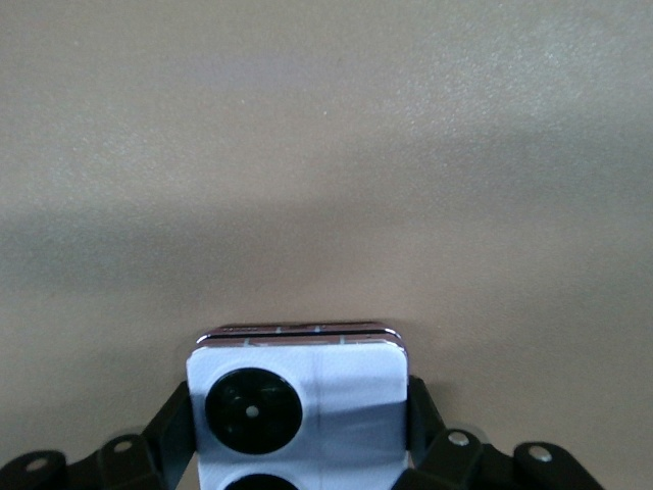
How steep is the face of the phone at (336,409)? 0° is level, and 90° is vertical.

4°

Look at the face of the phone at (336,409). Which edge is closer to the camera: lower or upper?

the upper edge

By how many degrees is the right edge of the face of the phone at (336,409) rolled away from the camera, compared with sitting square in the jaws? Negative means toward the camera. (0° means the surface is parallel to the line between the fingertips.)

0

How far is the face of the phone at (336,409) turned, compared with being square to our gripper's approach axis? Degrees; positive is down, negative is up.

1

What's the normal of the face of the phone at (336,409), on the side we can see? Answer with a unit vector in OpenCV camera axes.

x=0.01, y=0.12, z=-0.99

